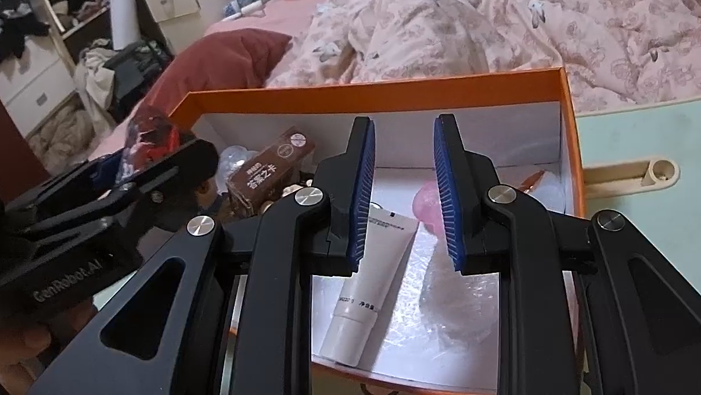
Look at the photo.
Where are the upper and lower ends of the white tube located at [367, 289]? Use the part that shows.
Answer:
[403, 214] and [330, 362]
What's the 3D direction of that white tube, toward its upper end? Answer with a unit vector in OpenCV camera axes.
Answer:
x=0.44, y=-0.79, z=0.43
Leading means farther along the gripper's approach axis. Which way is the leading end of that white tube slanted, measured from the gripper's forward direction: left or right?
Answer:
Right.
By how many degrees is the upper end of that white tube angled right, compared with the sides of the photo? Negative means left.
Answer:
26
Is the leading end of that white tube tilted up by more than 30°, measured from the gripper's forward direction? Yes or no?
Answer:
No.
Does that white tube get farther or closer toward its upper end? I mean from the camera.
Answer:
Farther.
